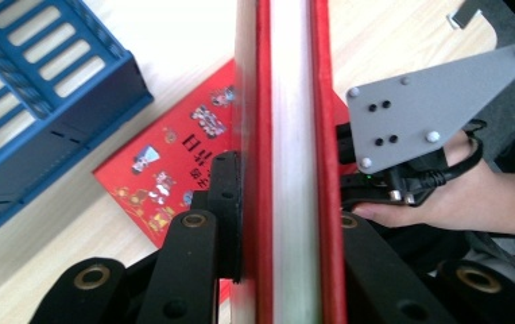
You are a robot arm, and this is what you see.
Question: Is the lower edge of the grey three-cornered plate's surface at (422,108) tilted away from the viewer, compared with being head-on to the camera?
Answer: no

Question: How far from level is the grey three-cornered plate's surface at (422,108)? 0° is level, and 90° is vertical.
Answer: 44 degrees

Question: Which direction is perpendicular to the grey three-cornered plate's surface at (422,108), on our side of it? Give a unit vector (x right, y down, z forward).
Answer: x=-0.51, y=-0.19, z=-0.84

